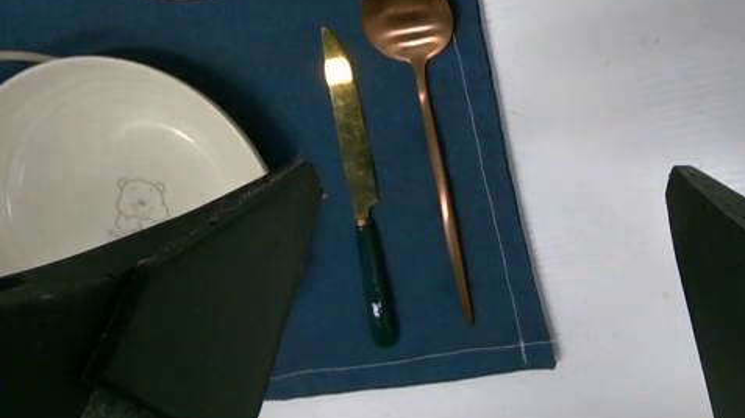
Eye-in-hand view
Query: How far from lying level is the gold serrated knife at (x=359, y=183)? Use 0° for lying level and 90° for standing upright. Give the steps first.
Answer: Ends: lower (x=386, y=346); upper (x=334, y=27)
Axis, upper to lower (right, down, forward): x=0.16, y=0.94, z=0.31
Up: x=-0.26, y=0.38, z=-0.89
Result: 2 deg
